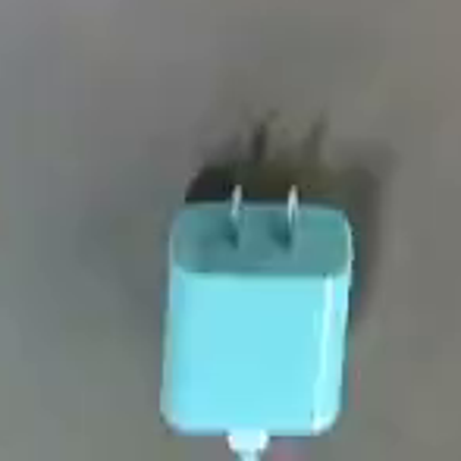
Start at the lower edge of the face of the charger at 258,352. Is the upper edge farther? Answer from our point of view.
nope

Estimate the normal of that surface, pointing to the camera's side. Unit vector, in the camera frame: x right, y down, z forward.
(-0.02, 0.57, -0.82)

